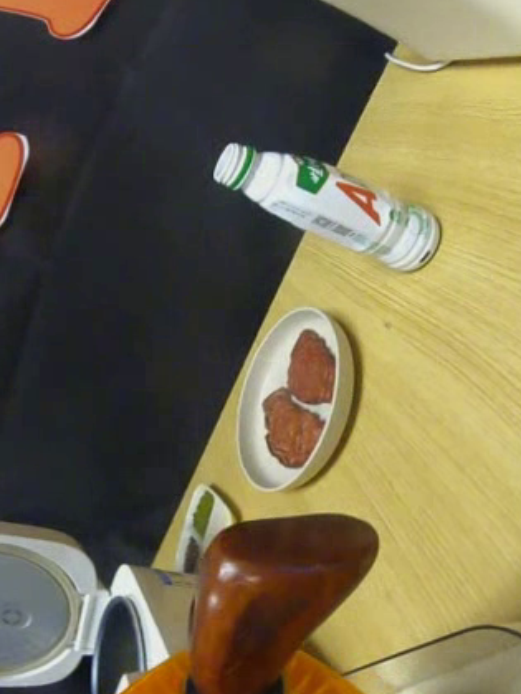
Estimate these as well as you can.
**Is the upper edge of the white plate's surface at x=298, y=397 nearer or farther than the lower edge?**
farther

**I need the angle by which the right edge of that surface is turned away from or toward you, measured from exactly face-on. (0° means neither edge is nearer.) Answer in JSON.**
{"direction": "toward", "degrees": 60}

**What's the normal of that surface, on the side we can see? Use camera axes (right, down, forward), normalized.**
x=-0.89, y=-0.22, z=-0.41

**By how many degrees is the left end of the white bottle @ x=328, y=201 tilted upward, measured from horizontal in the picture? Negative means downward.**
24

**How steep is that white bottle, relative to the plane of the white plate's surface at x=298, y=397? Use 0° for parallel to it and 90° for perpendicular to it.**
79°

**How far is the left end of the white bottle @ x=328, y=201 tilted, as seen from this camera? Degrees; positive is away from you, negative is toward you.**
-16

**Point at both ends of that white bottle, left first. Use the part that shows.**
x=219, y=158 and x=433, y=251

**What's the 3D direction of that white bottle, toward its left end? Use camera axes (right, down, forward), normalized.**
x=-0.90, y=-0.35, z=-0.28

